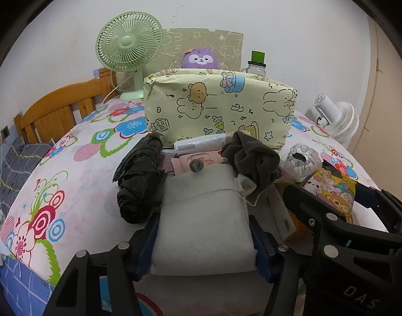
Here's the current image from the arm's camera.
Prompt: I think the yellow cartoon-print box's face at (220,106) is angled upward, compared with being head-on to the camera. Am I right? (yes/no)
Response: No

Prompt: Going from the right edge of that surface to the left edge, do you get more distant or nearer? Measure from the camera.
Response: Nearer

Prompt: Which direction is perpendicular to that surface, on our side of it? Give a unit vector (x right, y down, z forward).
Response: (0.08, 0.62, -0.78)

